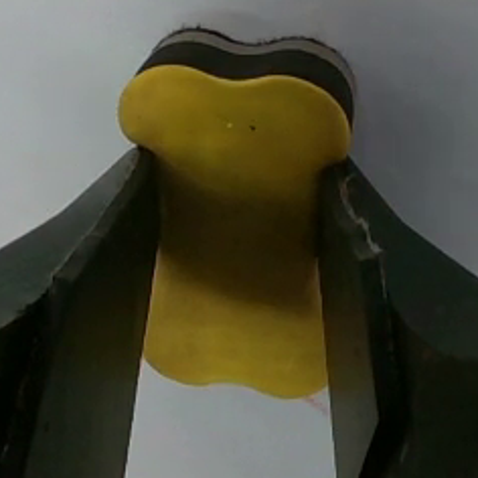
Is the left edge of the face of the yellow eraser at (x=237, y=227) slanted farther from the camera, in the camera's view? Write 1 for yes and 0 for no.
1
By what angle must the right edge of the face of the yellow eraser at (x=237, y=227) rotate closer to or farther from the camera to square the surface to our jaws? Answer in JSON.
{"turn": "farther", "degrees": 8}
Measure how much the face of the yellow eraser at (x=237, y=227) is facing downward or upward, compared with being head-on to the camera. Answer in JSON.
{"direction": "down", "degrees": 37}
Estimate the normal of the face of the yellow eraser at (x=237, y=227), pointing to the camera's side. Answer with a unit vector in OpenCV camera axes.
(-0.18, 0.60, -0.78)
